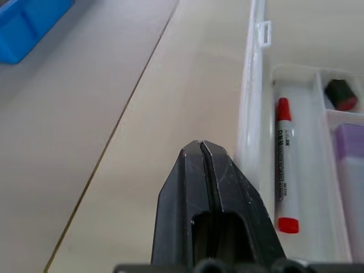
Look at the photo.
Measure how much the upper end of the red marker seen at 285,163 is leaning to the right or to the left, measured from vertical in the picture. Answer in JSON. {"direction": "left", "degrees": 2}
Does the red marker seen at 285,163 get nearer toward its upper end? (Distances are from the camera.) no
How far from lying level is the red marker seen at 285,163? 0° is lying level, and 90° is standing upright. 5 degrees
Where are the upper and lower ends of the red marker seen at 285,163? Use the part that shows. 282,97 and 287,232
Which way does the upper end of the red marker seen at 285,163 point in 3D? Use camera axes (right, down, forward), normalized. (0.18, -0.86, 0.48)
